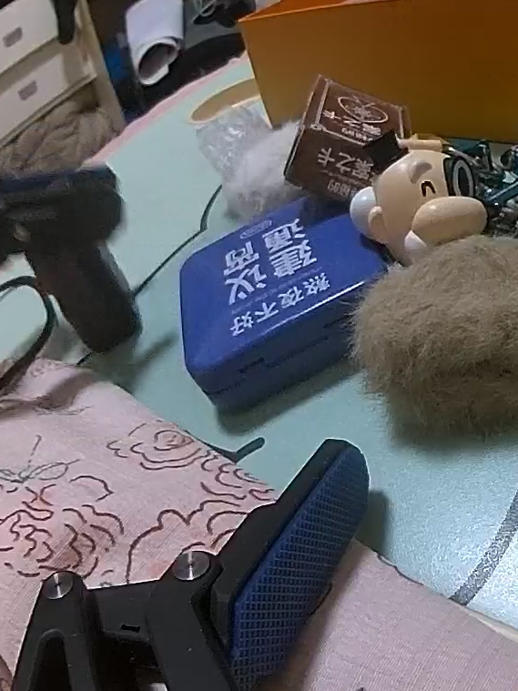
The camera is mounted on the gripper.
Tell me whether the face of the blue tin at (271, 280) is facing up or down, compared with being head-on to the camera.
up
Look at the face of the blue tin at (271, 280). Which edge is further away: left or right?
left
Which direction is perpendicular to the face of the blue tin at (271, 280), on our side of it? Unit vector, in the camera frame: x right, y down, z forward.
(-0.45, -0.64, -0.62)
